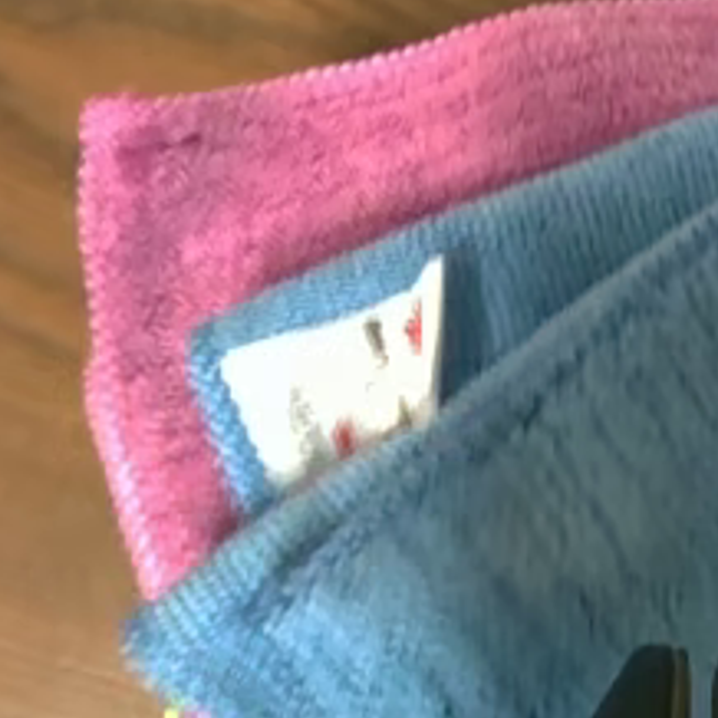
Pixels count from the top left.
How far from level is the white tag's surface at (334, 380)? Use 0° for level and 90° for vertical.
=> 13°
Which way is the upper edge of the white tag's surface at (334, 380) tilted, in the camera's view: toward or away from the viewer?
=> away
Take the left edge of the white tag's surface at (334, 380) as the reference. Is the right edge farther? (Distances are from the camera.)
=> no
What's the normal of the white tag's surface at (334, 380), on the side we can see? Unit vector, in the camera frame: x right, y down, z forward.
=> x=-0.23, y=-0.30, z=-0.93
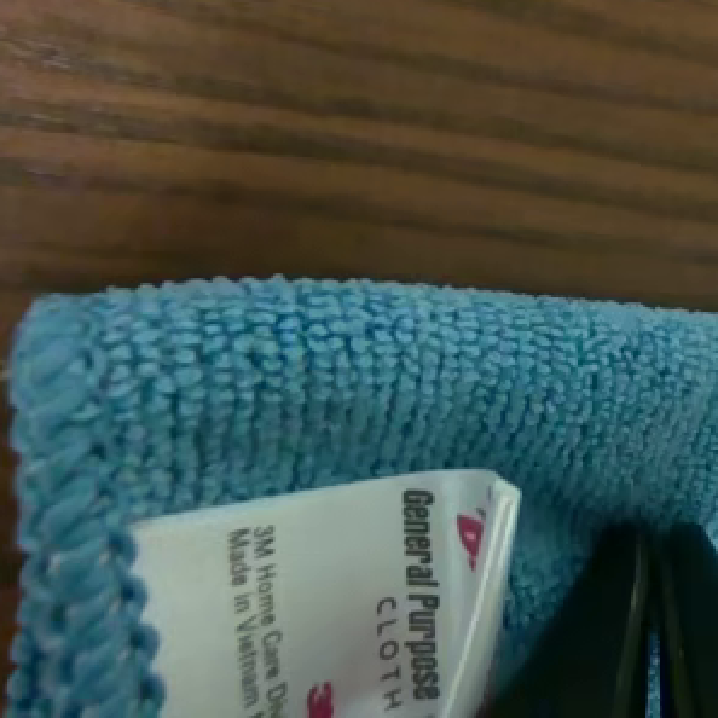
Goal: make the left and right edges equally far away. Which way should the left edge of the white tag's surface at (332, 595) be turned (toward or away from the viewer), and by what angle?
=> turn it 9° away from the viewer
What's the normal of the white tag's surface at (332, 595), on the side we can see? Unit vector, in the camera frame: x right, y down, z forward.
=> x=0.15, y=0.05, z=-0.99
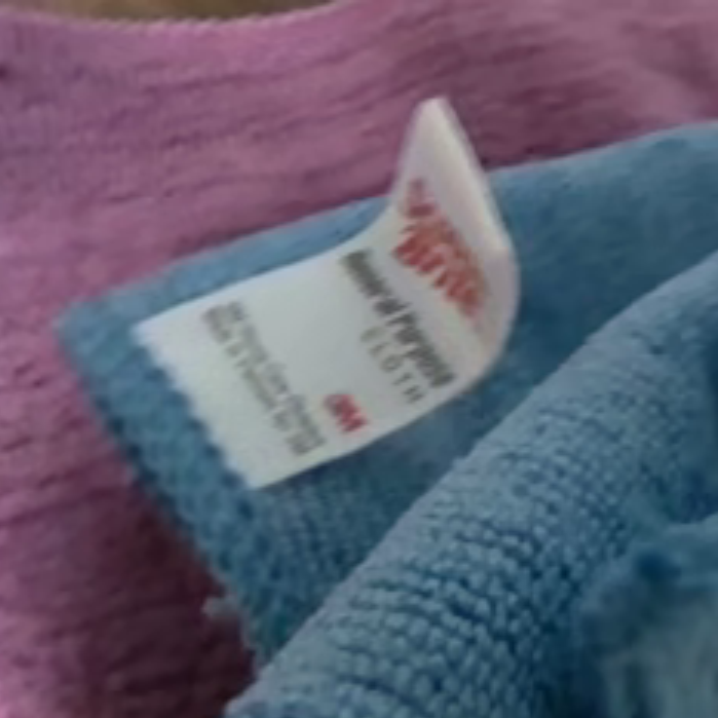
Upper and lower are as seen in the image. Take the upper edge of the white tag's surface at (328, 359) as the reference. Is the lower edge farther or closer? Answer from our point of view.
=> closer
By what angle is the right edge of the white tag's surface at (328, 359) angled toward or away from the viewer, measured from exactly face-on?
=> 2° away
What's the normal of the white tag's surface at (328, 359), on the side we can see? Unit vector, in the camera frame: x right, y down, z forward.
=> x=0.06, y=-0.54, z=-0.84
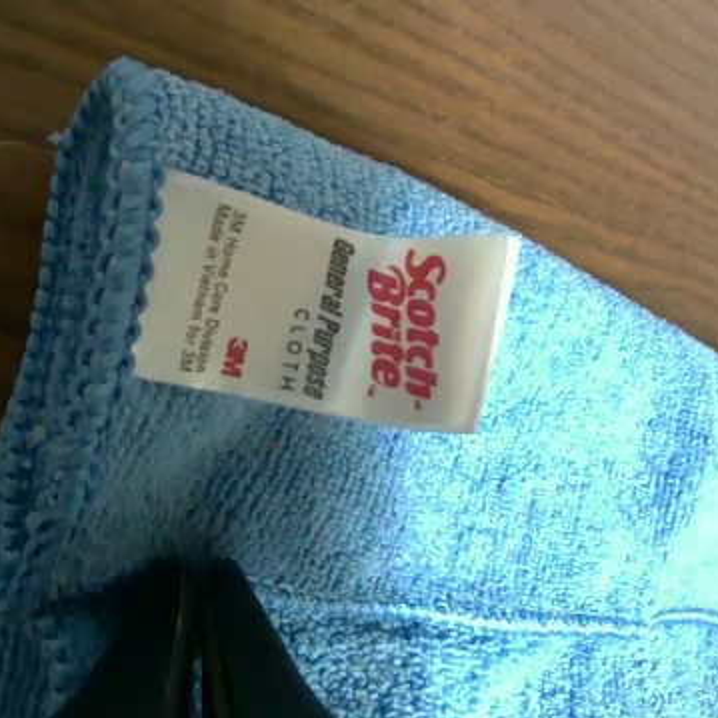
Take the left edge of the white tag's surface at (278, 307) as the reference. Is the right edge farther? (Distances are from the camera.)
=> yes
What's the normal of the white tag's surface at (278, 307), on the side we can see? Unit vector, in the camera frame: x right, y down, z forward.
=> x=0.58, y=0.14, z=-0.80
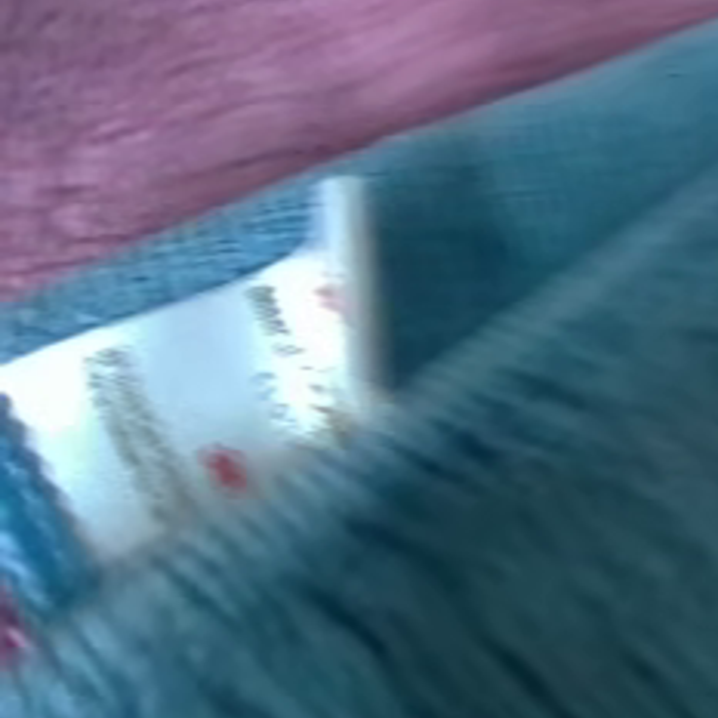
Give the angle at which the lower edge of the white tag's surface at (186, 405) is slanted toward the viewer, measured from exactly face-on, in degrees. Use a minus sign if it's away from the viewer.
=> 0
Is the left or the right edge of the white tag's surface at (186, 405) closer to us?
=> right
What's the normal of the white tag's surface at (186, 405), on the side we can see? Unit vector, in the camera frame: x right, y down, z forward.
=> x=-0.21, y=-0.03, z=-0.98
